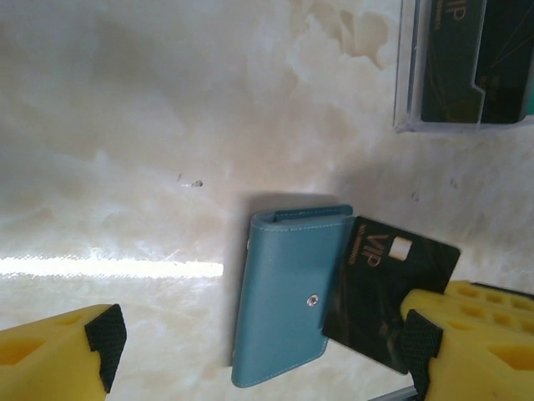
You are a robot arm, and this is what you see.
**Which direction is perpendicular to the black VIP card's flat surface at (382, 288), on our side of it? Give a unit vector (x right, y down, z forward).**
[-0.54, 0.08, -0.84]

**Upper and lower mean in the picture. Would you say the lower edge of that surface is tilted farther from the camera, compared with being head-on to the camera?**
Yes

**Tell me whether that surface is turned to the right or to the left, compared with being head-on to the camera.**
To the left

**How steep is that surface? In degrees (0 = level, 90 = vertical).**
65°

